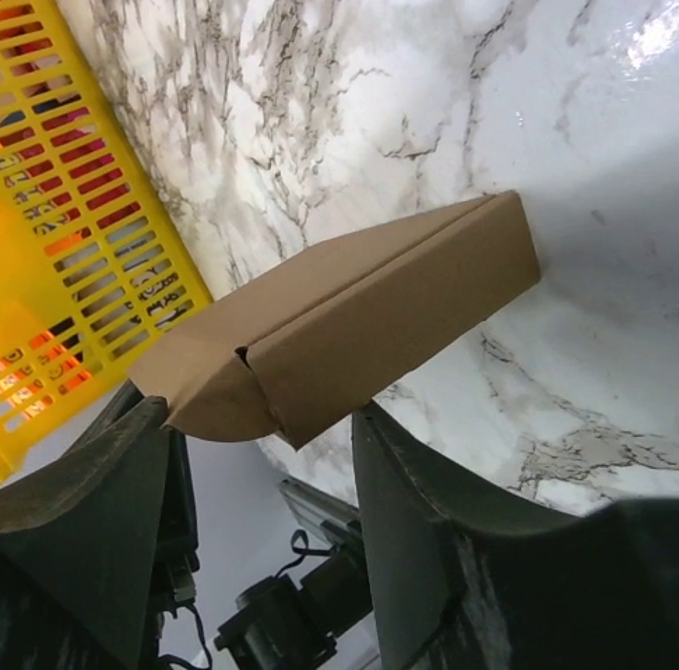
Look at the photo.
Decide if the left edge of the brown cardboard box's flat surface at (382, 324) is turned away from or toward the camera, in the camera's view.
Toward the camera
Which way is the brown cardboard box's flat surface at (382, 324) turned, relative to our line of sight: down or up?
Down
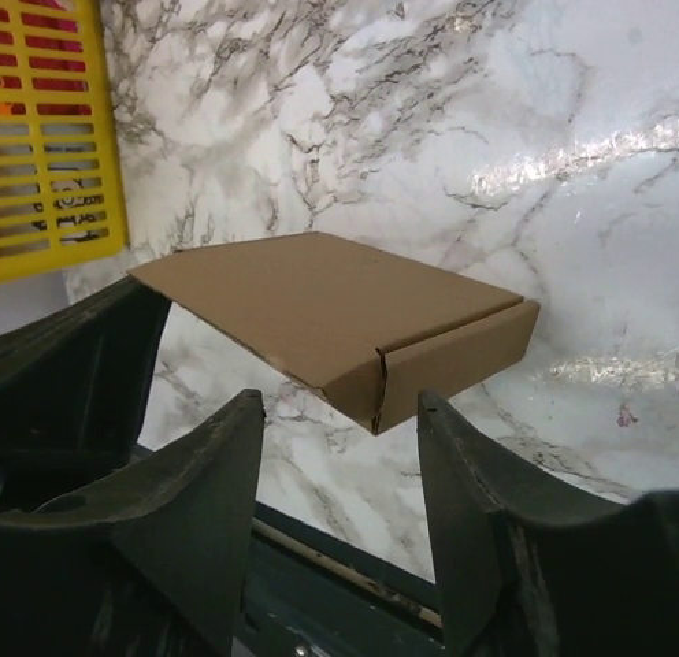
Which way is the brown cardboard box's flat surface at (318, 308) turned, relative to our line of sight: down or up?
Up
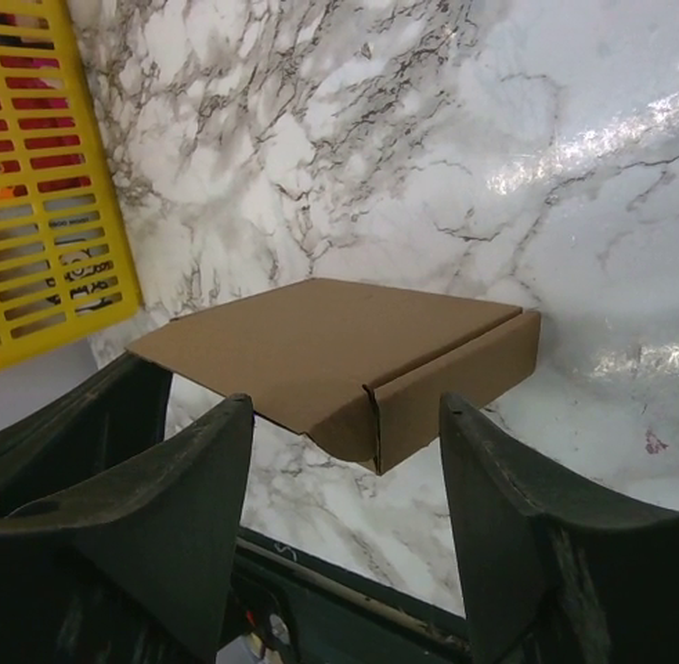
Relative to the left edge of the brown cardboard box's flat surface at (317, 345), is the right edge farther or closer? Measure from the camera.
Closer
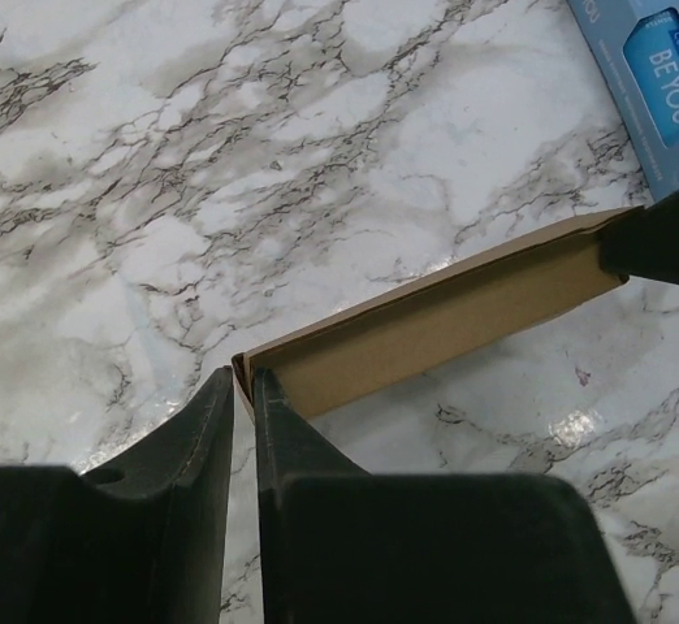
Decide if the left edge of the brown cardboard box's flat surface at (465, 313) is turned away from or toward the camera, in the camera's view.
Toward the camera
